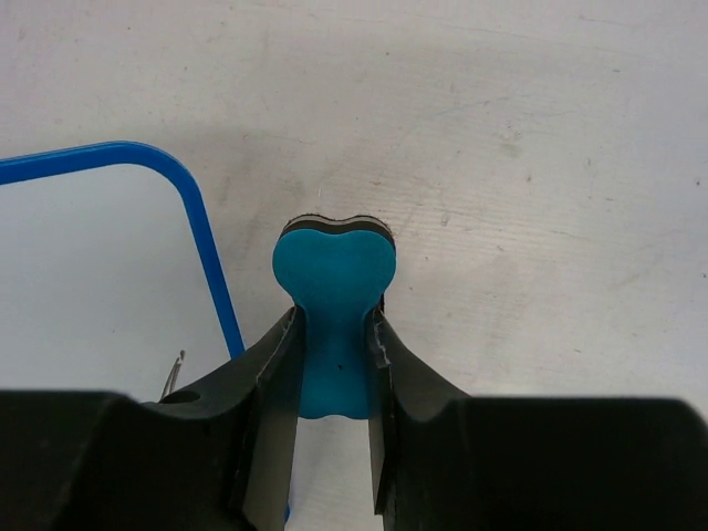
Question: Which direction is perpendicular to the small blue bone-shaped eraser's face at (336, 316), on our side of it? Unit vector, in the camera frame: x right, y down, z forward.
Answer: (0.03, 0.35, -0.94)

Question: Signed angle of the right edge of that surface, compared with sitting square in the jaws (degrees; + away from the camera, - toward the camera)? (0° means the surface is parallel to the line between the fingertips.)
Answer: 2

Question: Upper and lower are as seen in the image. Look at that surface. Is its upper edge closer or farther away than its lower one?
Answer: closer

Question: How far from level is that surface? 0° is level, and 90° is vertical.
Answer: 22°

